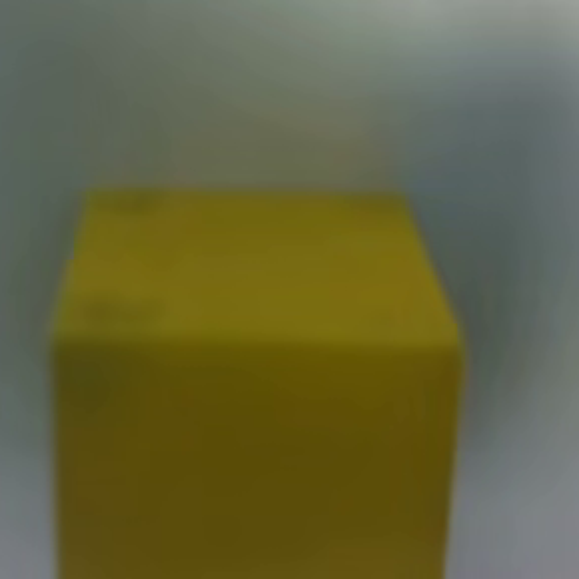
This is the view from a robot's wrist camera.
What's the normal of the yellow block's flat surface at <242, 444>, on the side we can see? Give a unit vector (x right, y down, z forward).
(0.07, 0.46, -0.89)
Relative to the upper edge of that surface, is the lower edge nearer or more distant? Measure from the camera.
more distant
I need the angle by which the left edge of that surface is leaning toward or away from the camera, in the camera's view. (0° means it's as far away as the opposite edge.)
toward the camera by 2 degrees
